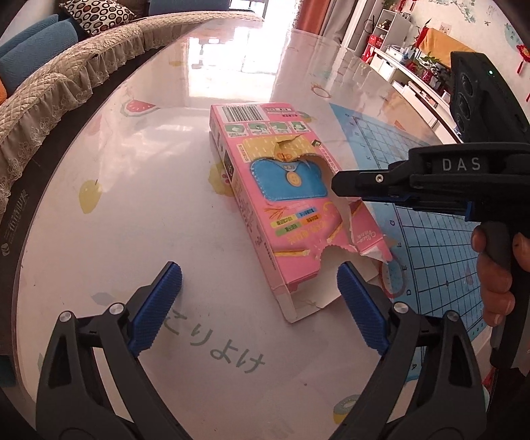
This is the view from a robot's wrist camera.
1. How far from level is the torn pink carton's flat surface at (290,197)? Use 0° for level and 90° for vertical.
5 deg
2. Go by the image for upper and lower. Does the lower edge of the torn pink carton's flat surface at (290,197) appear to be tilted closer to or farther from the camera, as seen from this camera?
closer to the camera
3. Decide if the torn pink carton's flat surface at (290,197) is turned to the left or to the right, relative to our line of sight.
to the right
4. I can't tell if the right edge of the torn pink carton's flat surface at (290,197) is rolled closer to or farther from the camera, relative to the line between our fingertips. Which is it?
farther from the camera
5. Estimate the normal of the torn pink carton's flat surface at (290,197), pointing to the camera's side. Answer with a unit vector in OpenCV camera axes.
(0.25, -0.41, -0.88)
